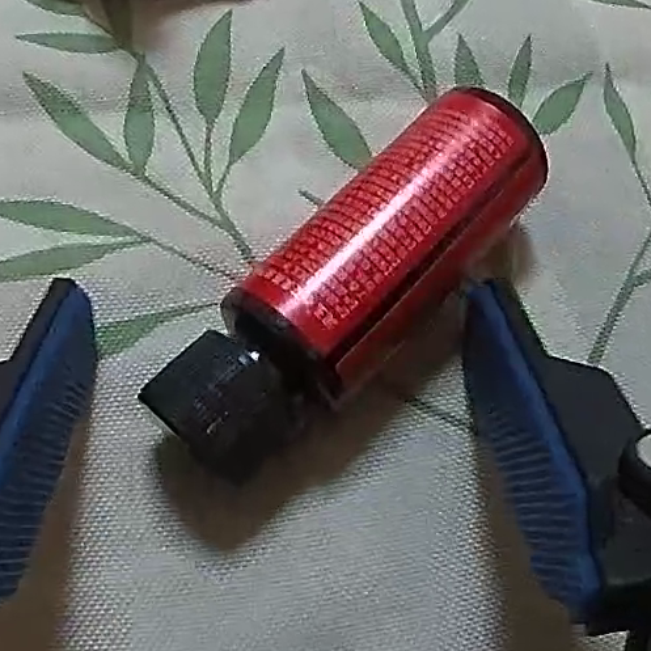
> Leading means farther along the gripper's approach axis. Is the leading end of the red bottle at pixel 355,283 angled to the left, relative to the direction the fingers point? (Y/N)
N
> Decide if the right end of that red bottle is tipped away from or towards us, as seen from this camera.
away from us
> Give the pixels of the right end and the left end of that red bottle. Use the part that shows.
521,114 and 182,445
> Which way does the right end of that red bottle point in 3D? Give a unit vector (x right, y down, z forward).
x=0.69, y=-0.68, z=0.25
